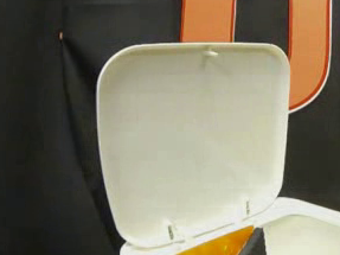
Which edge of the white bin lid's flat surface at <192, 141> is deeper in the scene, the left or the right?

right

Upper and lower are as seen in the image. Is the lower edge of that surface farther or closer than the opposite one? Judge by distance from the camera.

farther

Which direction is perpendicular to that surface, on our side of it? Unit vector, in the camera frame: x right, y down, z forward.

(0.53, 0.28, -0.80)

